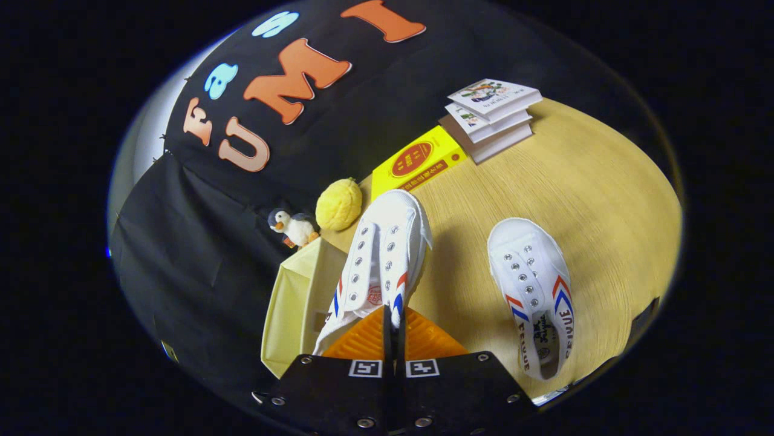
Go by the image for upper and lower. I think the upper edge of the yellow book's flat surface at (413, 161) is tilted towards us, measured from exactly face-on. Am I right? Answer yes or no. No
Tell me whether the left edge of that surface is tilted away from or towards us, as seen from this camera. Away from us
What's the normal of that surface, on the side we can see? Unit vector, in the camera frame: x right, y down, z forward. [-0.66, -0.50, -0.55]
